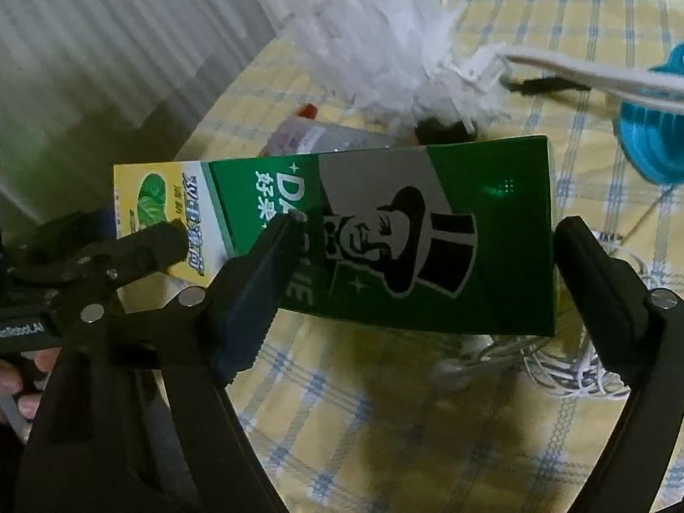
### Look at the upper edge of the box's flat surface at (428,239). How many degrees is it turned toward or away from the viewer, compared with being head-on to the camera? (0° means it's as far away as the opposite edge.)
toward by 16°

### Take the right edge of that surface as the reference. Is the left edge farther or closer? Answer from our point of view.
farther

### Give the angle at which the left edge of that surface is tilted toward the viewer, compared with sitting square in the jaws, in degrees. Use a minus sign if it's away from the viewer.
-19

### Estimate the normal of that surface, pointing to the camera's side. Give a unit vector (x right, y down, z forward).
(-0.51, 0.29, -0.81)

